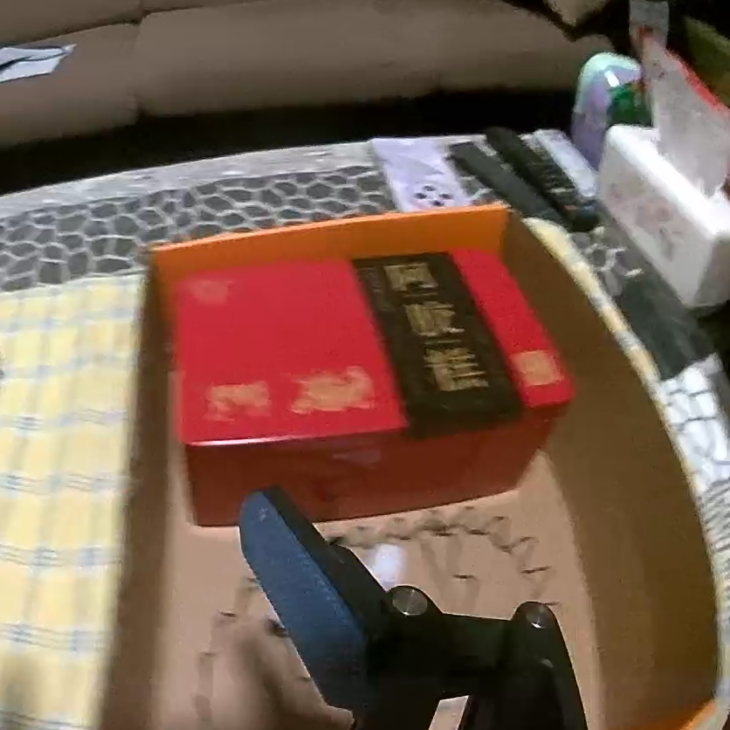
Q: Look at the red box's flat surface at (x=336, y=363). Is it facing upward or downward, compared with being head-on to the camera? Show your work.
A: Normal (right, down, forward): x=0.12, y=-0.68, z=-0.73
Result: Upward.
